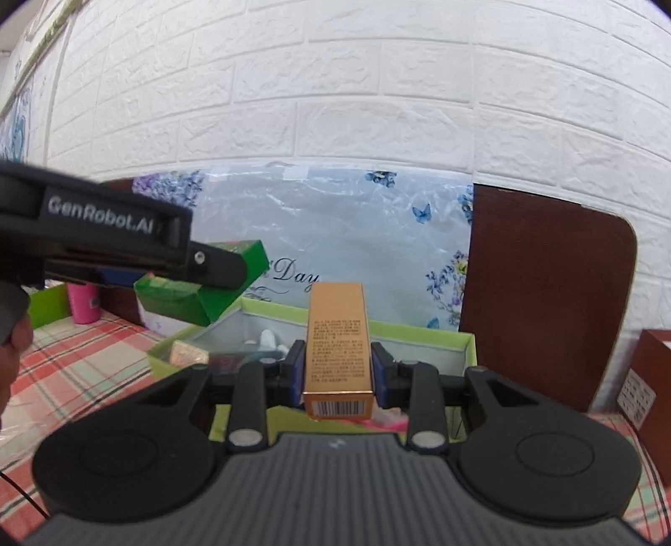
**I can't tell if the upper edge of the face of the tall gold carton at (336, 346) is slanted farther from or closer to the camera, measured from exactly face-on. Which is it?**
Farther.

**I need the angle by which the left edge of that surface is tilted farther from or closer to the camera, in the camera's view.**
5 degrees farther.

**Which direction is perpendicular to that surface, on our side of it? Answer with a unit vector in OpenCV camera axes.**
(-0.06, -0.83, -0.56)

